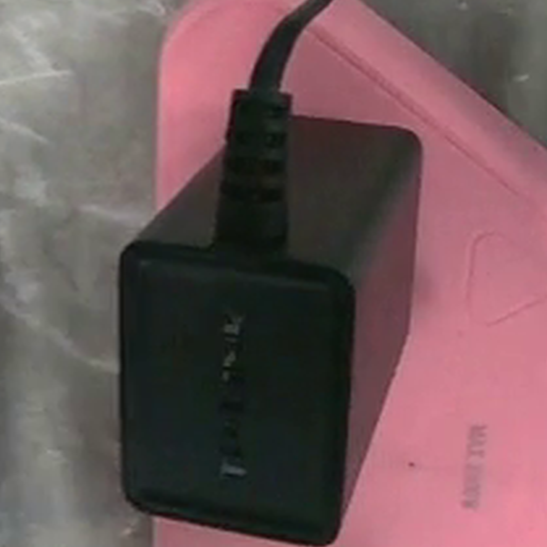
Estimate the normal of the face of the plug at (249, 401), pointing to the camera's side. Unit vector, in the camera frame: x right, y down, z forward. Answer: x=-0.20, y=0.46, z=-0.87
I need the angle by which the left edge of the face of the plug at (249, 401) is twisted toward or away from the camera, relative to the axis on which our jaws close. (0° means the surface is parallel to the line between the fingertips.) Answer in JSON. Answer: {"direction": "away", "degrees": 11}
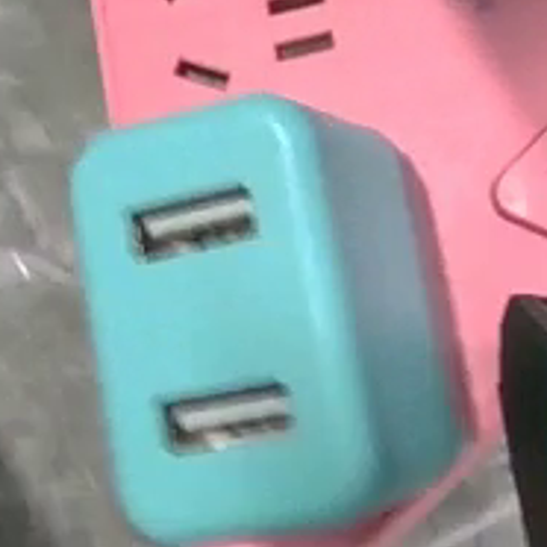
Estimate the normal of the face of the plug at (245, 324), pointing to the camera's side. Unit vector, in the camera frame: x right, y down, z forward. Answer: x=-0.18, y=0.04, z=-0.98
